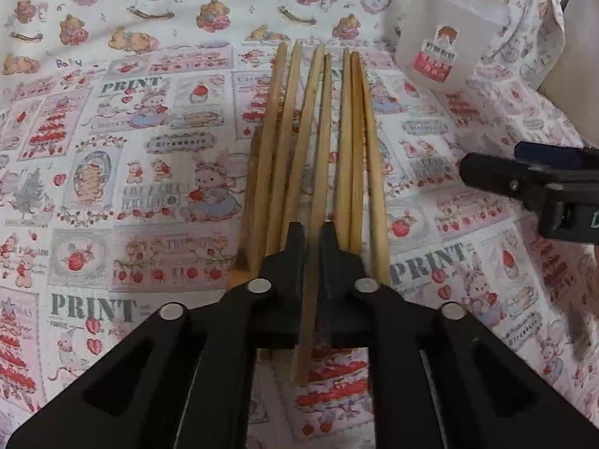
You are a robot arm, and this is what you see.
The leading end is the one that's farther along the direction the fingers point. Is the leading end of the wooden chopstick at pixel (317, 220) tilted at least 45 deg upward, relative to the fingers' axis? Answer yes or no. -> no
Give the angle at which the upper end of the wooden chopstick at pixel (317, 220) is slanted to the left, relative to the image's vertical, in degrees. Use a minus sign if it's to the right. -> -5
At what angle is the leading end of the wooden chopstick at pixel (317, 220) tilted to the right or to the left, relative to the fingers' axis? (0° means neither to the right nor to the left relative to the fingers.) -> 7 deg right
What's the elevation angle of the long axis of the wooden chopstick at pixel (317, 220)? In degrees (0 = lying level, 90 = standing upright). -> 0 deg
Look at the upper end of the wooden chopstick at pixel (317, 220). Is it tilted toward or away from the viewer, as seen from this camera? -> away
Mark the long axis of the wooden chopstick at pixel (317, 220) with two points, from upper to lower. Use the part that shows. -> (329, 54) and (301, 385)
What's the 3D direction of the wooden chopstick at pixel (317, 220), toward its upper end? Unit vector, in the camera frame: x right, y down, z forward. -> [0.11, -0.89, 0.43]
